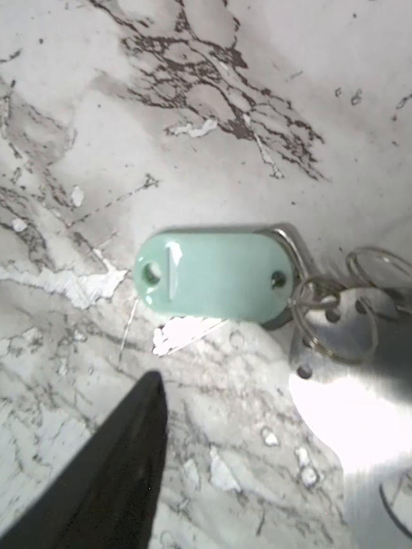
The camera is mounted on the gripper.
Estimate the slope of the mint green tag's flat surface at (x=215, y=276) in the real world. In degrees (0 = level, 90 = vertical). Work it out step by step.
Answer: Normal (right, down, forward): [-0.40, 0.26, -0.88]
Up: [-0.41, 0.27, -0.87]
Result: 1 degree
